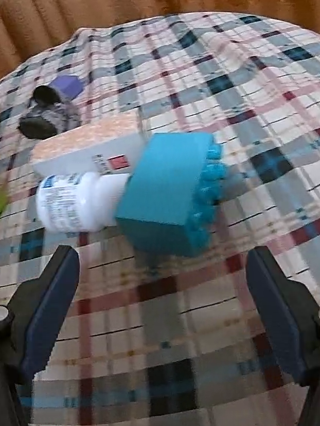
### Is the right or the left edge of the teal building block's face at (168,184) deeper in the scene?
The left edge

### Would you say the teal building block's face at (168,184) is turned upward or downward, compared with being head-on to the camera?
Upward

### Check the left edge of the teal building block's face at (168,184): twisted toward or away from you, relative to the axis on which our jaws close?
Away from me

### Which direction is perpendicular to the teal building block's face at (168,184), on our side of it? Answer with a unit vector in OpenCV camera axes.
(-0.28, -0.56, -0.78)

